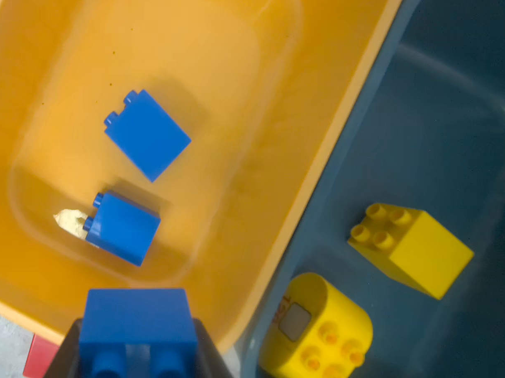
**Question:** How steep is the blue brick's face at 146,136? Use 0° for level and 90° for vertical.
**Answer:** 1°

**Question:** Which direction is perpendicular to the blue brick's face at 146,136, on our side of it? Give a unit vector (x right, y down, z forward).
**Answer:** x=0.37, y=0.08, z=-0.93

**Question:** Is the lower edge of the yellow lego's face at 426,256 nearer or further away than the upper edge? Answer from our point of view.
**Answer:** Further away

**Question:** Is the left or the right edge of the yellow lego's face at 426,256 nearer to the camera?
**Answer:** Left

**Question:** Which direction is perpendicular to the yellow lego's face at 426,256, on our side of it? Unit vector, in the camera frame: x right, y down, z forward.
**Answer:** x=0.37, y=0.09, z=-0.92

